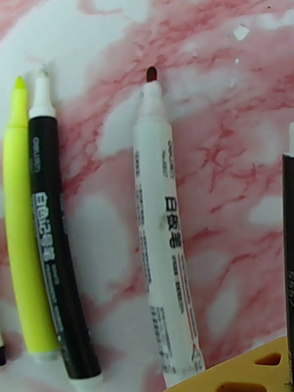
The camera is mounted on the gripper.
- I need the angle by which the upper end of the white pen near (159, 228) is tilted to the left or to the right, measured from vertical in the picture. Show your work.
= Ends: upper (151, 67); lower (186, 384)
Result: 6 degrees left
